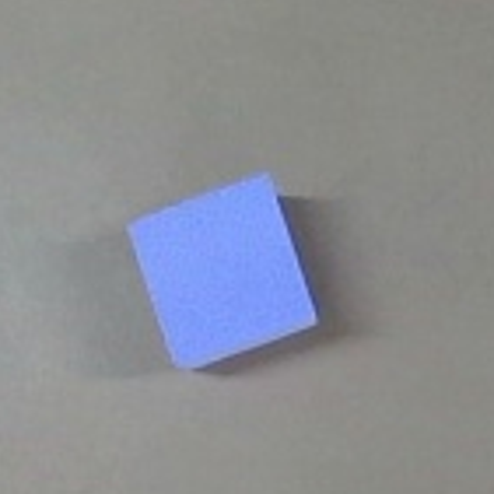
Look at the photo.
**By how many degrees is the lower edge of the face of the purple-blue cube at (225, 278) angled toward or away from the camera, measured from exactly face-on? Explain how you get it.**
Normal (right, down, forward): [-0.03, -0.08, -1.00]
Result: Toward by 3 degrees

